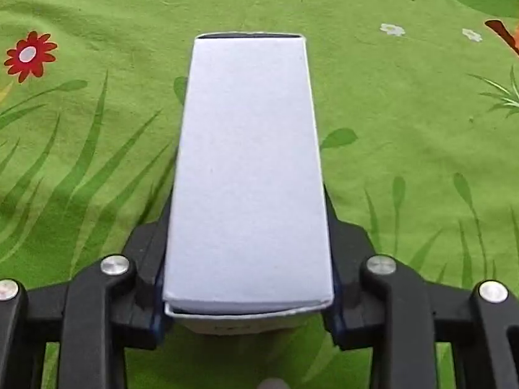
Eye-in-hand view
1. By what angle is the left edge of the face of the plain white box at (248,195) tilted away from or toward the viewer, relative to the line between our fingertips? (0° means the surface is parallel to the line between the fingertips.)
away from the viewer by 1°
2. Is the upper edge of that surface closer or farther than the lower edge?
farther
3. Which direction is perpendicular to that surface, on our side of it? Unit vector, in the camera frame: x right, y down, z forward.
x=0.01, y=-0.43, z=-0.90
